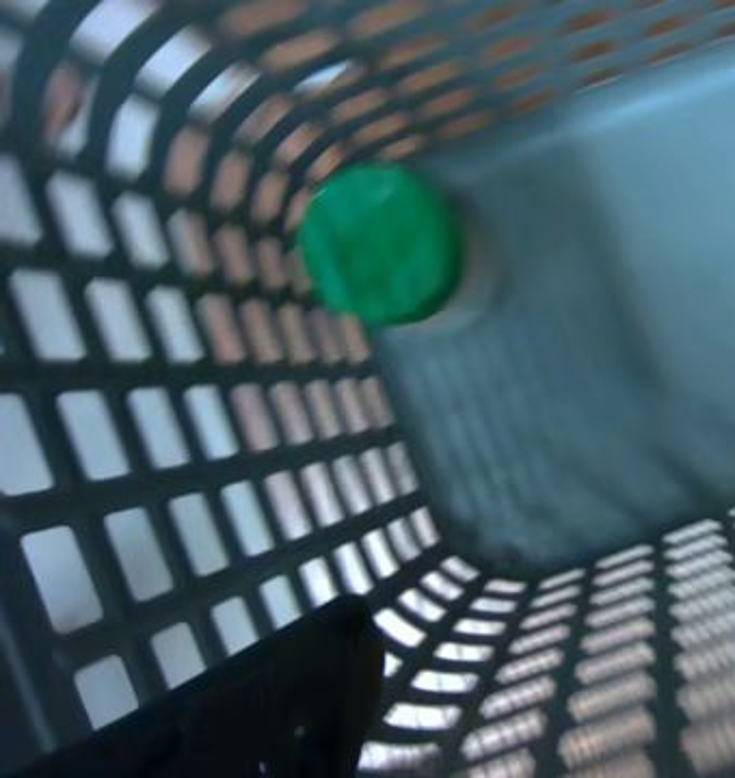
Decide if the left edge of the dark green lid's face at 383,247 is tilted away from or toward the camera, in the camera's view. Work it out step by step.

Normal (right, down, forward): (-0.37, 0.00, -0.93)
Result: away

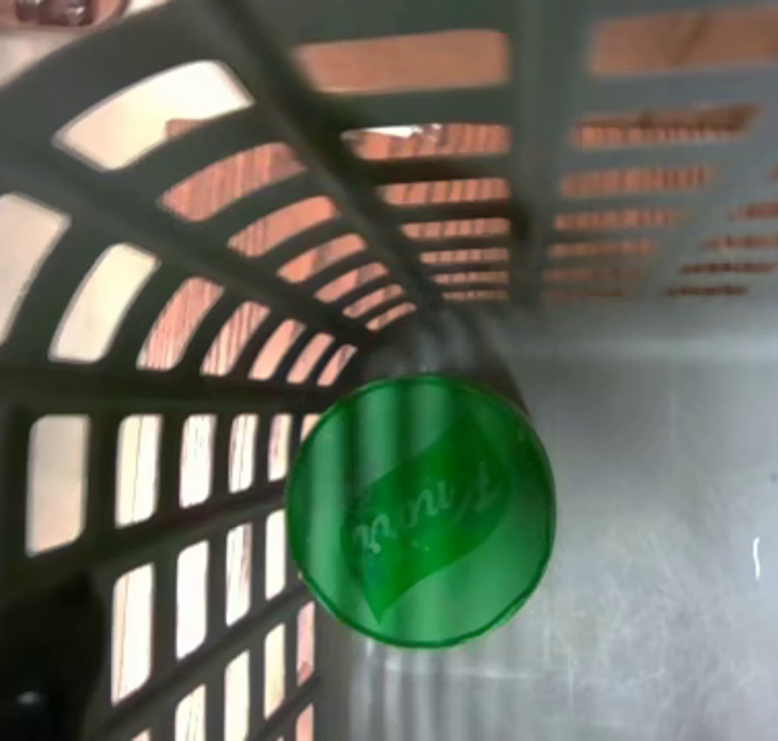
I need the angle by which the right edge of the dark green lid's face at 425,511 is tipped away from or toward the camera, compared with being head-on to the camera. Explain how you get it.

Normal (right, down, forward): (-0.17, -0.03, -0.98)
Result: 7° toward

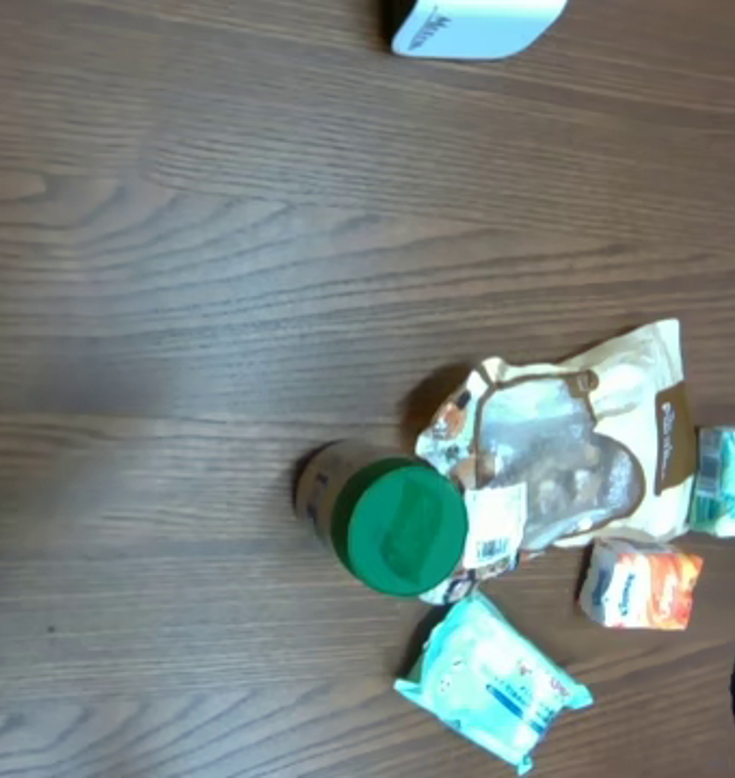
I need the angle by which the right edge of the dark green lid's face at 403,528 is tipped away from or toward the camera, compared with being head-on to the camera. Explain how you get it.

Normal (right, down, forward): (0.35, 0.05, -0.94)
Result: 24° away

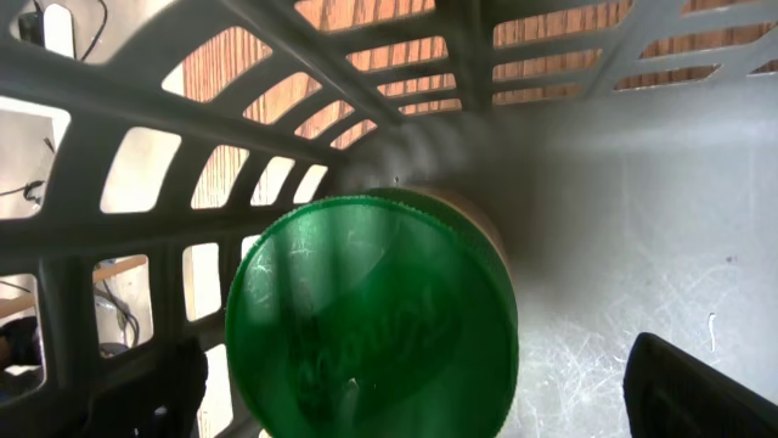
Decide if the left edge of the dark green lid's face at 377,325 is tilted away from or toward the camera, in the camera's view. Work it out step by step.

Normal (right, down, forward): (-0.22, 0.08, -0.97)
Result: away

